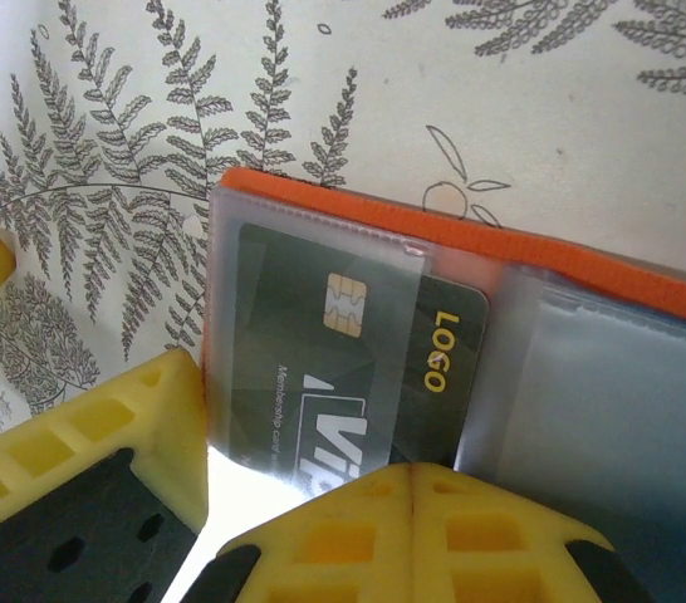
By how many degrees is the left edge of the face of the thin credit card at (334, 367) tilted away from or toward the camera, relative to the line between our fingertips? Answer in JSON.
{"direction": "away", "degrees": 30}
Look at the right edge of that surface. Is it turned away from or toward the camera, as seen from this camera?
toward
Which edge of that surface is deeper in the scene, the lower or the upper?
lower
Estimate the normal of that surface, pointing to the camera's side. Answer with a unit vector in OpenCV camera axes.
(-0.60, 0.23, -0.77)
